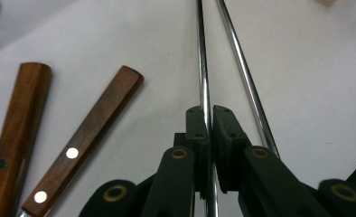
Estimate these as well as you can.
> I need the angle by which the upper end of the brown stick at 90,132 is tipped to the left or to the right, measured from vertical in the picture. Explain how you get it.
Ends: upper 135,70; lower 30,214
Result: 36 degrees to the right
